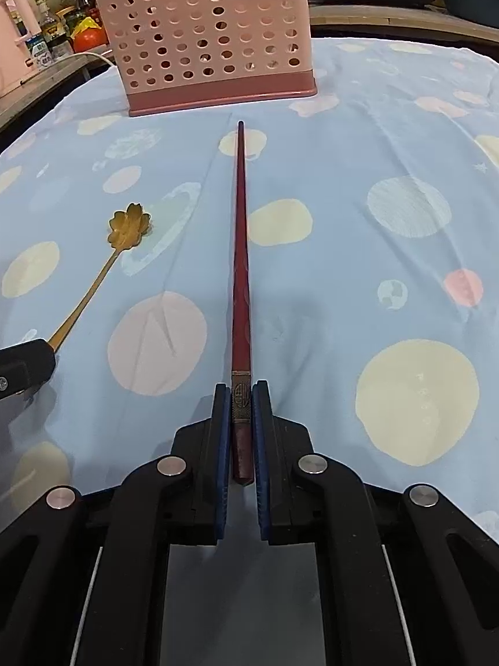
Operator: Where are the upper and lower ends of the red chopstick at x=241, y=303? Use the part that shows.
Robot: x=240, y=121 and x=241, y=485
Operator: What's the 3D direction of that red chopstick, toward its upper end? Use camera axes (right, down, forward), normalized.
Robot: [-0.02, -0.84, 0.55]
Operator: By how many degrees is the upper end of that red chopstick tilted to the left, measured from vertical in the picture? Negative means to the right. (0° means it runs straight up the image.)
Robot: 0
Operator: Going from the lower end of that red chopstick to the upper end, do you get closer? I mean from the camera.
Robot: No
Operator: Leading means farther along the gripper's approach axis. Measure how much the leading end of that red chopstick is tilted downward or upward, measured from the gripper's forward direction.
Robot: Up by 38 degrees
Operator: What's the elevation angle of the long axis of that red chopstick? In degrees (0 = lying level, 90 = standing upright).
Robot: 2 degrees
